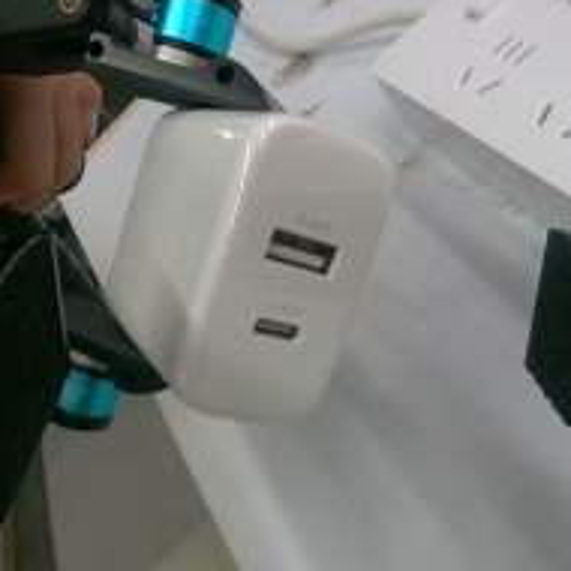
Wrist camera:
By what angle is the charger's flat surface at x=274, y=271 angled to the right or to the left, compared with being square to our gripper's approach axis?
right by 12°
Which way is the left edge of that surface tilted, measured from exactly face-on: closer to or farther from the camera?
closer
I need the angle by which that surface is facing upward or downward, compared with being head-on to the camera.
down by 15°
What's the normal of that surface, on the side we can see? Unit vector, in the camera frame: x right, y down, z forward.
x=0.27, y=0.26, z=-0.93
